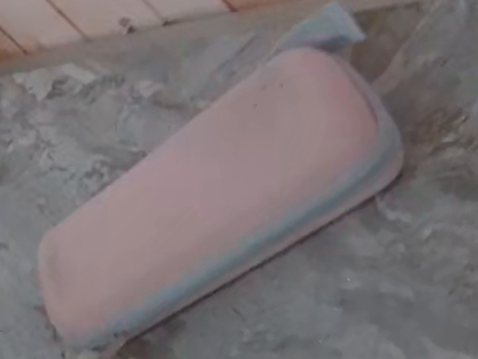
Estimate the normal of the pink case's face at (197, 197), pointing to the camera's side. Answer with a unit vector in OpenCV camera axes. (-0.46, -0.38, -0.80)
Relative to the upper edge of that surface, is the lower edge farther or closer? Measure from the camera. closer
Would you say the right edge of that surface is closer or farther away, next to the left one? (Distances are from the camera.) closer
